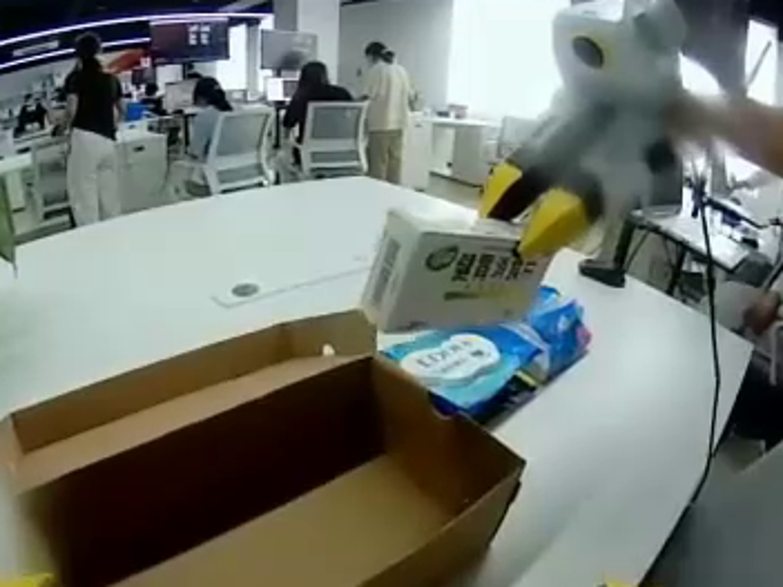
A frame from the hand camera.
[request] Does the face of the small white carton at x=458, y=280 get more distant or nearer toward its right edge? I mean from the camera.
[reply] More distant.
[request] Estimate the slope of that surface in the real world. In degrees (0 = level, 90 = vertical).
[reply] 83 degrees.
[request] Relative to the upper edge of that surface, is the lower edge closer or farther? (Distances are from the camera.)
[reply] Farther.
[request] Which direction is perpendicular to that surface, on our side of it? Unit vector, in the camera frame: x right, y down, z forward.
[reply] (0.50, 0.52, -0.69)
